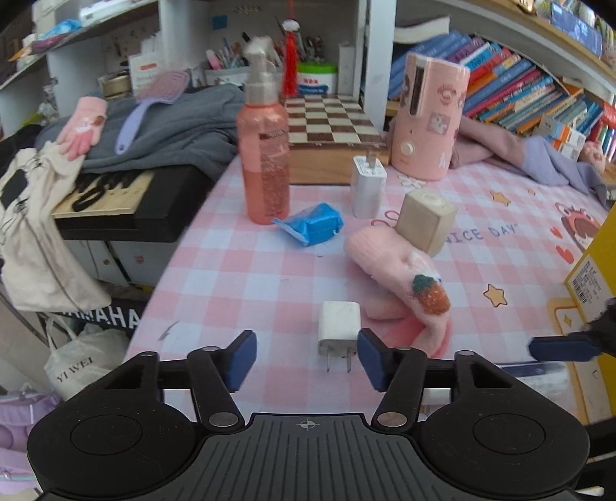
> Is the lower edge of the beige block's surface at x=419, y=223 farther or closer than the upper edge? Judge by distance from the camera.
Farther
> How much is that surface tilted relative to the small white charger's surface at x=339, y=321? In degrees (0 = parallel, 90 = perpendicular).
82°
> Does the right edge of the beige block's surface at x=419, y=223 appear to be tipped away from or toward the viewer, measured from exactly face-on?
Toward
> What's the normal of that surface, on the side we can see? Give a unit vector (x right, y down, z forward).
(-0.81, 0.30, -0.50)
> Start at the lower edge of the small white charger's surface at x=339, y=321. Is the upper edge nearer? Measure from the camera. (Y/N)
N
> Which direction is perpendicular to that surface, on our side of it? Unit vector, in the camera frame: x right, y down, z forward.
(0.03, -0.69, -0.72)
